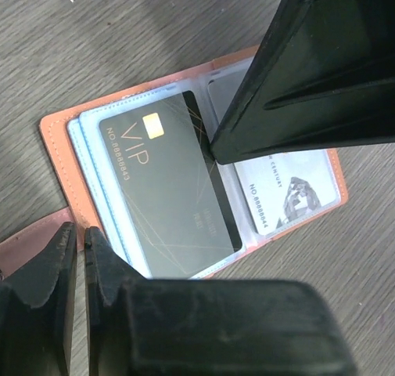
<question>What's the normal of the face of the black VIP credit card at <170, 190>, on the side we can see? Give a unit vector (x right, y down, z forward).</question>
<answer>x=0.55, y=-0.01, z=-0.84</answer>
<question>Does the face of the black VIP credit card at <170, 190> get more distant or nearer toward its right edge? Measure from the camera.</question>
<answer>More distant</answer>
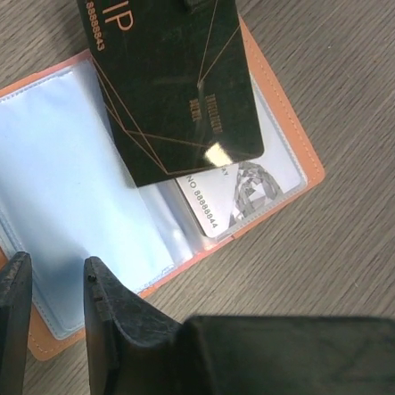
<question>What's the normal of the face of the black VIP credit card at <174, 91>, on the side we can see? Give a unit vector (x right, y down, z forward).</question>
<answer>x=0.11, y=0.20, z=-0.97</answer>
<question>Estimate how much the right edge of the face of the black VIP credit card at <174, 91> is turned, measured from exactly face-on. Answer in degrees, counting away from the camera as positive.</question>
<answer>3</answer>
